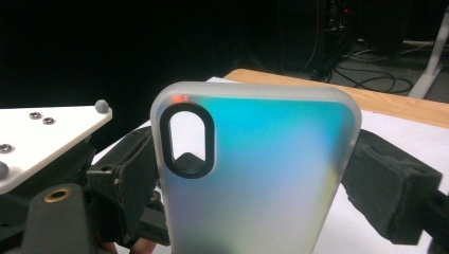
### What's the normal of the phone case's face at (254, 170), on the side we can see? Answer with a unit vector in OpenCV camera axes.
(-0.03, 0.46, -0.89)

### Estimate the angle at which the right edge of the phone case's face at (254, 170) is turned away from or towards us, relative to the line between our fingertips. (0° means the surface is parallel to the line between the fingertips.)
Towards by 2°.

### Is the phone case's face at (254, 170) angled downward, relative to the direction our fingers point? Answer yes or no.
Yes.

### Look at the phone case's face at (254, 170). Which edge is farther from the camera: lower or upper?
Lower.

